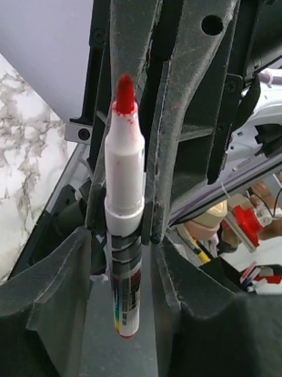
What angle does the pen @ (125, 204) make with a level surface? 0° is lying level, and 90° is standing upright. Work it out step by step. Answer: Ends: lower (126, 337); upper (124, 75)
Axis, upper to lower (right, down, forward): x=-0.03, y=0.67, z=0.74
Up: x=0.78, y=-0.48, z=-0.39
Result: 39°
